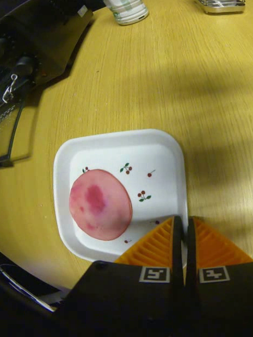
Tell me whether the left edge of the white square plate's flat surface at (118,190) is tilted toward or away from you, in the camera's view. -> Away
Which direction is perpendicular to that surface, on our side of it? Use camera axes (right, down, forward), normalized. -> (-0.44, -0.08, -0.89)
